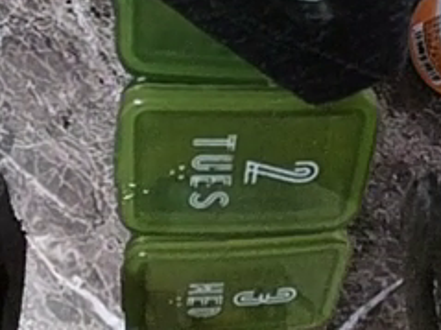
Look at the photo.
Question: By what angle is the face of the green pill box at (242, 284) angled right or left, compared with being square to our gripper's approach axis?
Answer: right by 7°

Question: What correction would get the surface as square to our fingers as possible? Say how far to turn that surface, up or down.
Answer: turn it down by 14°

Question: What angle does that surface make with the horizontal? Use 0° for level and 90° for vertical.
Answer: 34°

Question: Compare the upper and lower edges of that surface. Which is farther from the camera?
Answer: the lower edge

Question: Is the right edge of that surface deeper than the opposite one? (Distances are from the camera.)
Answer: yes

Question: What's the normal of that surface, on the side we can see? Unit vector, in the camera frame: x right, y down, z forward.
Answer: (0.13, 0.59, -0.80)

